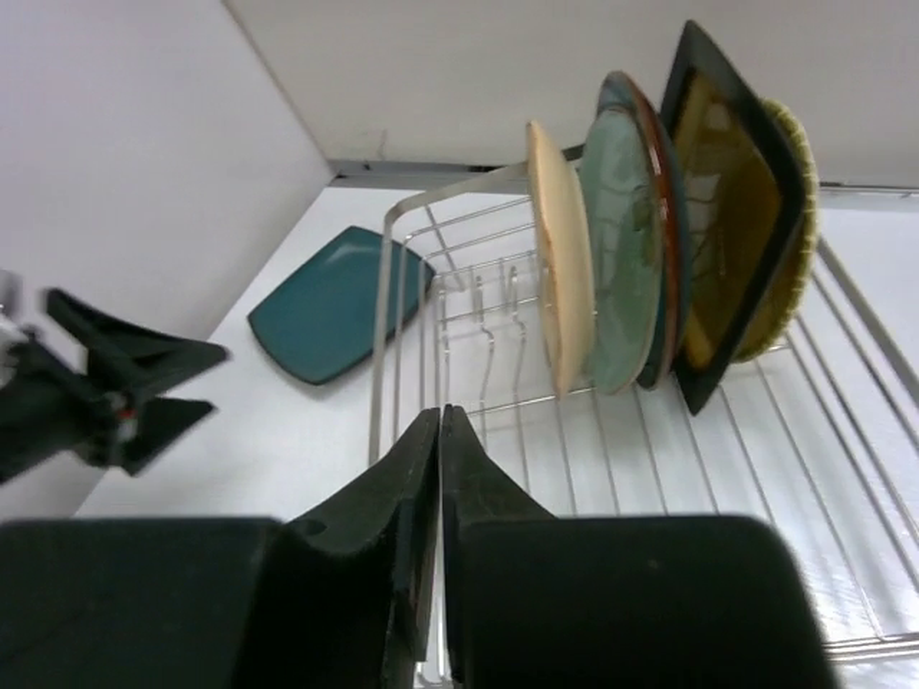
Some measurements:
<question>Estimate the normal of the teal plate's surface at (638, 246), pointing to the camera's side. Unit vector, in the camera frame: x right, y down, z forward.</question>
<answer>[-1.00, 0.03, -0.05]</answer>
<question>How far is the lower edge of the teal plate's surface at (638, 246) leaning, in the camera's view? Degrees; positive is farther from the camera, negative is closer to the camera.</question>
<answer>0</answer>
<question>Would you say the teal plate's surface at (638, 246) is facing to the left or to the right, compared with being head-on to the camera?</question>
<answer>left</answer>
